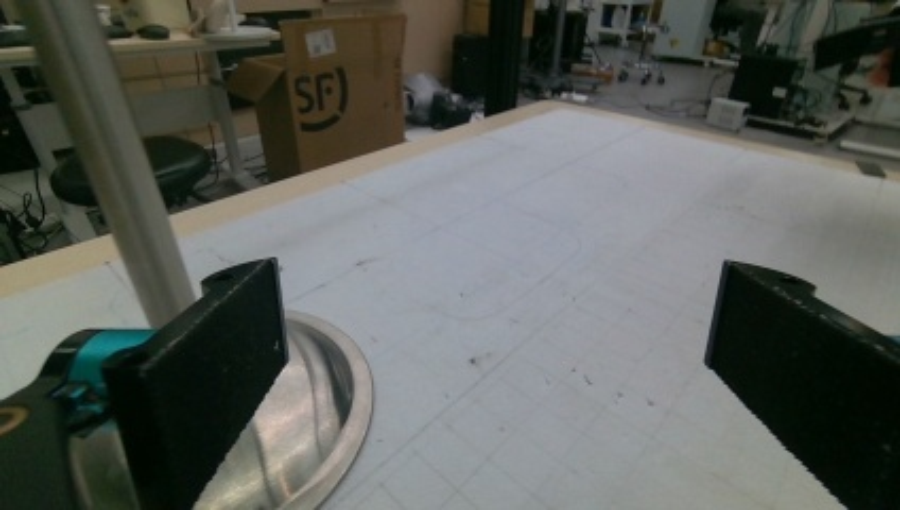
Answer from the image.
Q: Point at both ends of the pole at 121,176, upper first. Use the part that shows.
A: 56,0 and 173,321
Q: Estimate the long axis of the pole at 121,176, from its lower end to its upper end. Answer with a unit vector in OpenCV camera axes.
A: (0.02, -0.86, -0.51)
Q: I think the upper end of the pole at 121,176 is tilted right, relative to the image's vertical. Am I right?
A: Nope
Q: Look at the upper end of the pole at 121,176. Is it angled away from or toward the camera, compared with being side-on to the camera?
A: Toward
